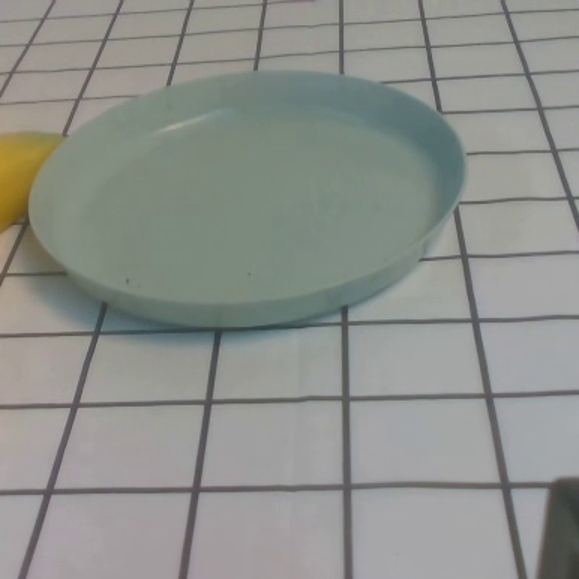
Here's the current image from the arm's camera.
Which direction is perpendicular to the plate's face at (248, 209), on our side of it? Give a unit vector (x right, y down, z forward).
[-0.06, -0.77, -0.63]

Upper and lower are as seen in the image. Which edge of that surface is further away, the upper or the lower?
upper

